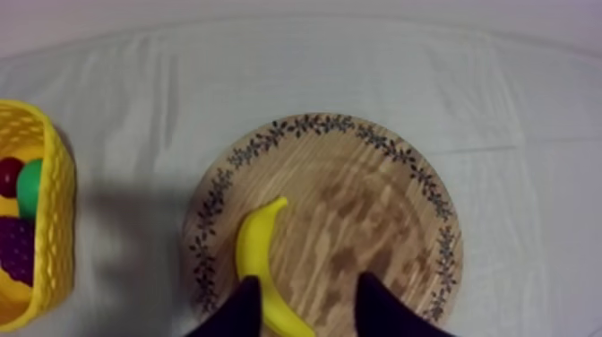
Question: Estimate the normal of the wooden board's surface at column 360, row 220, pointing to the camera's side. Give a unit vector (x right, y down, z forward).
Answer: (-0.01, -0.23, -0.97)

